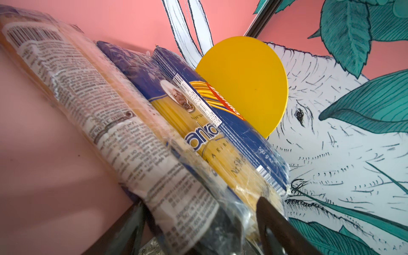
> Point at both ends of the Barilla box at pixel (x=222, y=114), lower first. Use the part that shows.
(x=292, y=188) and (x=157, y=45)
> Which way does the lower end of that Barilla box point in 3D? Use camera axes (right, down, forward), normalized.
(0.67, 0.71, -0.21)
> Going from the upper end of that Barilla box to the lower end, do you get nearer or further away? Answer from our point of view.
Nearer.
